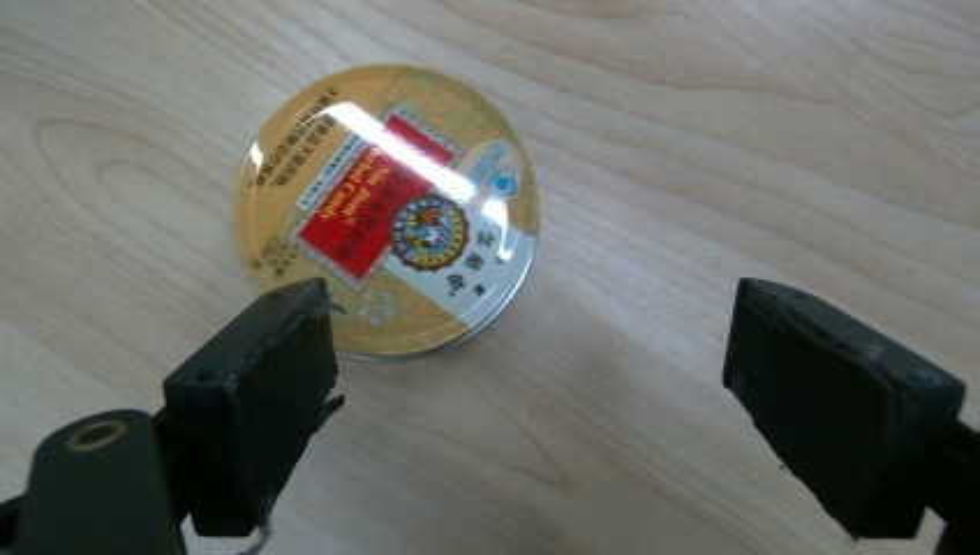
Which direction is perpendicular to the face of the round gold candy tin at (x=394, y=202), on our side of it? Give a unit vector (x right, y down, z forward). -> [0.03, -0.14, -0.99]
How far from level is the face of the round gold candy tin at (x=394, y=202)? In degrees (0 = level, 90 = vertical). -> 0°
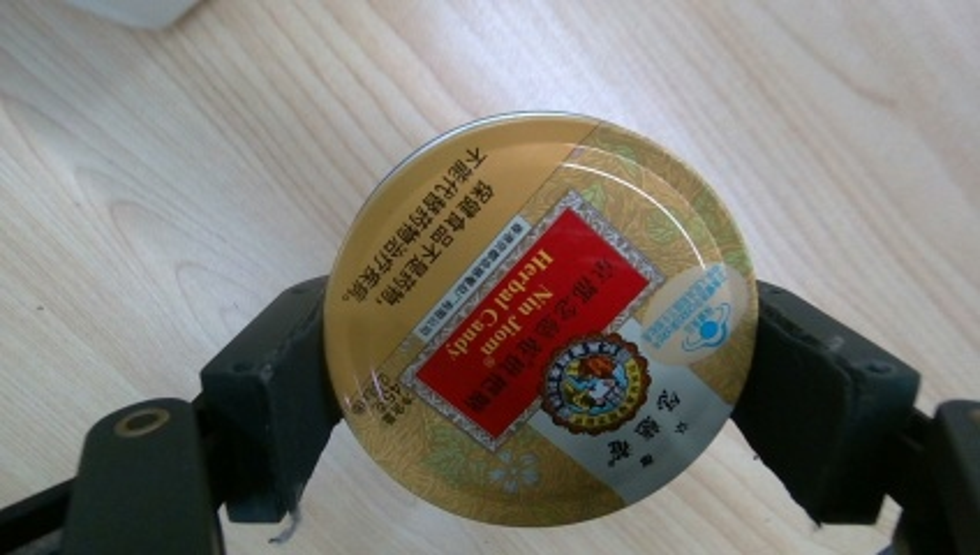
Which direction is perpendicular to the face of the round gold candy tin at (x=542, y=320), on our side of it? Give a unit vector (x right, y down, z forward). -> [0.02, 0.18, -0.98]
